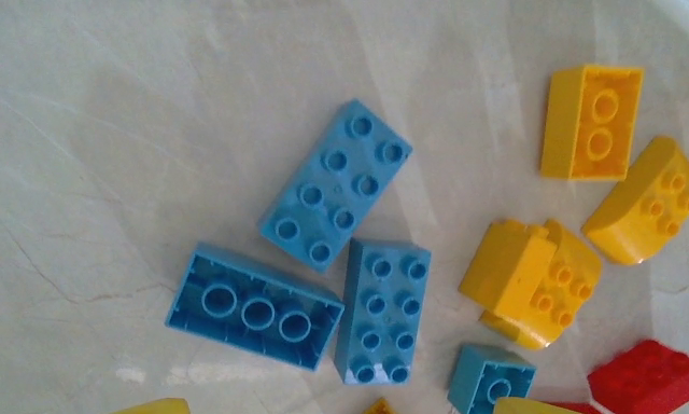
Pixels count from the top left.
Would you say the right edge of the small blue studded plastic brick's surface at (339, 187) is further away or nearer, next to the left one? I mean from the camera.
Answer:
Further away
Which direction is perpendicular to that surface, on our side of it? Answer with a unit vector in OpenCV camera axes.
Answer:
[0.26, 0.12, -0.96]
